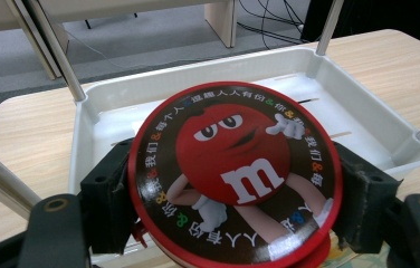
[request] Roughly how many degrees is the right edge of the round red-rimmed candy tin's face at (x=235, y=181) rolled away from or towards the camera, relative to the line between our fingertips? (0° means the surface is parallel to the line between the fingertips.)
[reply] 0 deg
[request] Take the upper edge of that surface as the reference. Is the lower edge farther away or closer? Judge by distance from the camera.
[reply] Closer
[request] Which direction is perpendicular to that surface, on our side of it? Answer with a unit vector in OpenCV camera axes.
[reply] (0.01, -0.54, -0.84)
